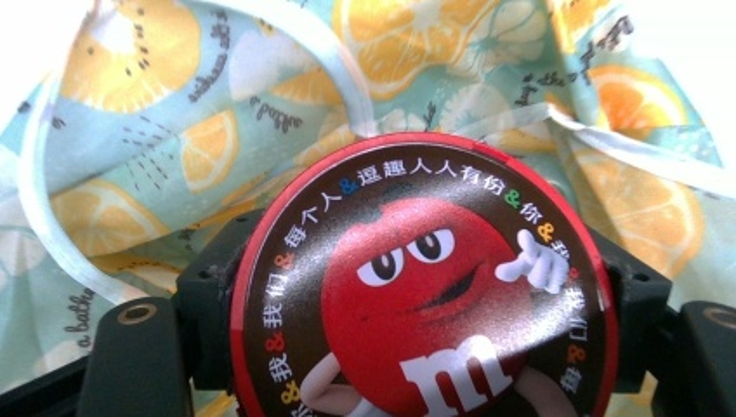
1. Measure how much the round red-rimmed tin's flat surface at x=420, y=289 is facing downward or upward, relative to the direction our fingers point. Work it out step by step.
Normal (right, down, forward): (0.04, -0.18, -0.98)
Fingers: (0.00, -0.30, 0.95)
Result: 28 deg up.
